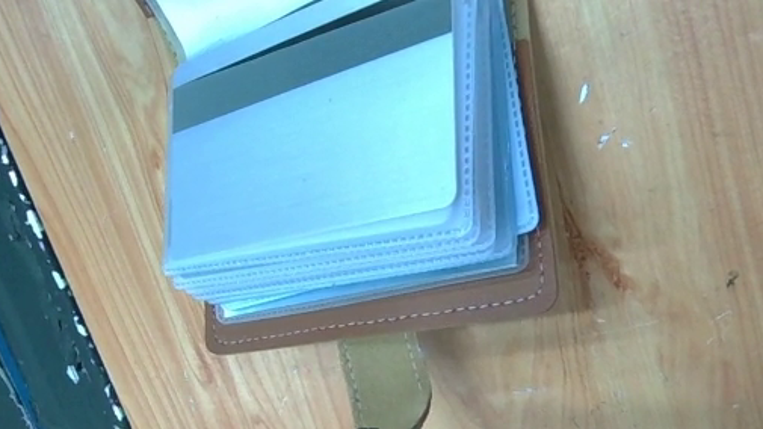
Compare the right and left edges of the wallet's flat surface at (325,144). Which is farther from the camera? Left.
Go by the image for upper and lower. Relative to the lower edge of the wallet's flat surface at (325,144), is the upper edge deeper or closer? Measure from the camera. Deeper.
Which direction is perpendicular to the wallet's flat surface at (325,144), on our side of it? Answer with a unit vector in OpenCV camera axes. (-0.54, -0.29, -0.79)
